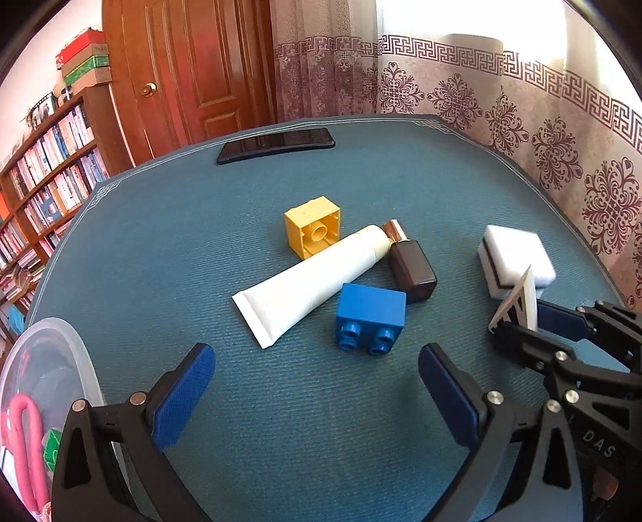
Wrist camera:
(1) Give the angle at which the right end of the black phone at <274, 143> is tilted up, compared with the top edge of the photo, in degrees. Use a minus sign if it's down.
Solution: 9
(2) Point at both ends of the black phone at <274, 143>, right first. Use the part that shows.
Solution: <334, 136> and <215, 155>
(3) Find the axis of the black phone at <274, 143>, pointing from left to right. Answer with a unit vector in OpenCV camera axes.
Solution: [0.98, -0.16, 0.10]
